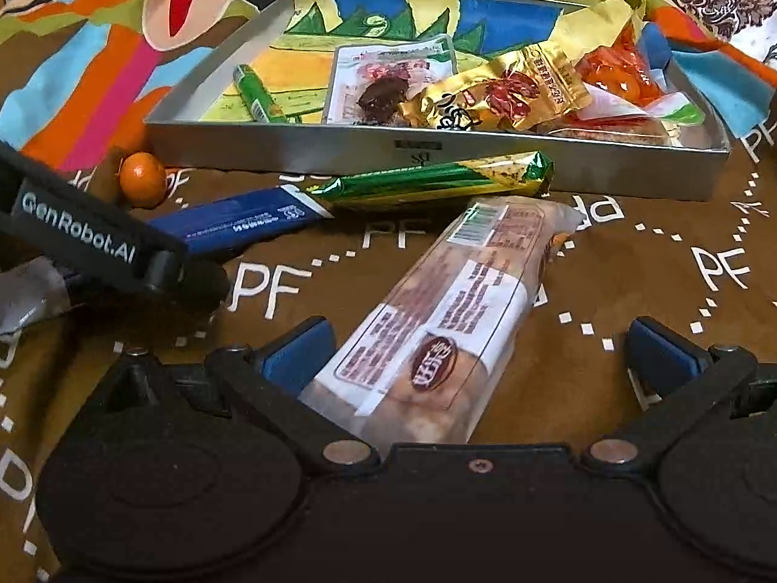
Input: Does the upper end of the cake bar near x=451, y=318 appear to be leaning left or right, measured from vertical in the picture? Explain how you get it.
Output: Ends: upper x=538, y=185; lower x=362, y=447
Result: Right.
